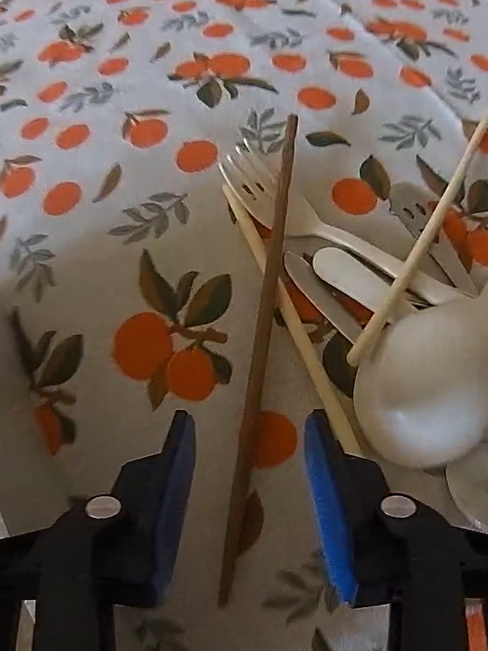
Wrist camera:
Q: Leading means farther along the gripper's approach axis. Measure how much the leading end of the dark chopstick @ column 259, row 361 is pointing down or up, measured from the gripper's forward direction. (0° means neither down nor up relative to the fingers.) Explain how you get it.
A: Ends: upper column 293, row 114; lower column 221, row 606
Axis, lower to upper (right, down, forward): x=0.15, y=-0.93, z=0.35
Fingers: x=0.01, y=-0.29, z=0.96
Result: up by 53 degrees
